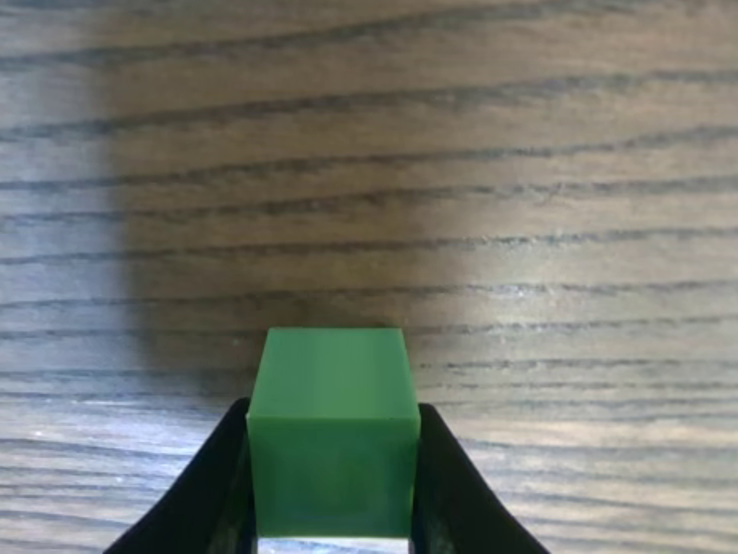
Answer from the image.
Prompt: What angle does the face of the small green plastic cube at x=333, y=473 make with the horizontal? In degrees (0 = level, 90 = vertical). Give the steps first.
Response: Normal (right, down, forward): x=0.05, y=0.31, z=-0.95
Up: x=0.07, y=0.37, z=-0.92
Result: 4 deg

